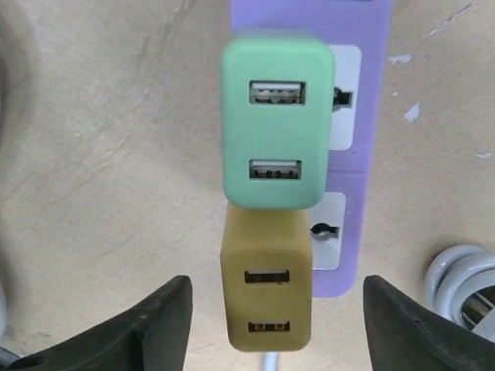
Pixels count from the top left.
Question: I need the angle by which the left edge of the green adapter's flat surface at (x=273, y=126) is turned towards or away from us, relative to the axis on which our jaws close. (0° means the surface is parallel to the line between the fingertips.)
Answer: towards us by 1°

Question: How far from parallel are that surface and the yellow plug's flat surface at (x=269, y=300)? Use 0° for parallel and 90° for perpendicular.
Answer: 2°

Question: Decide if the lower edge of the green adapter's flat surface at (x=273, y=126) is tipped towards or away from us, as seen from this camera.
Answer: away from us

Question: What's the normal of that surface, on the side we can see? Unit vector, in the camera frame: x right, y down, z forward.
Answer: [-0.05, 0.37, -0.93]

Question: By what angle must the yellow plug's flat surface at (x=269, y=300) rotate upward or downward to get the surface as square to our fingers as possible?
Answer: turn it downward by 21°

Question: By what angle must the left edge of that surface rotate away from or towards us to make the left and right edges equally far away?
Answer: turn it towards us by 1°

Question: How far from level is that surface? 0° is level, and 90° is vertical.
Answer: 1°

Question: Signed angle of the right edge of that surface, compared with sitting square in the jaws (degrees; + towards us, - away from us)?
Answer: 0

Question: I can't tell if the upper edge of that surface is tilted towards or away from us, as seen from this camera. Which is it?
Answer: towards us

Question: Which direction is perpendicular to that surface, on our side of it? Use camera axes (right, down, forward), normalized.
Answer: [-0.07, 0.39, -0.92]

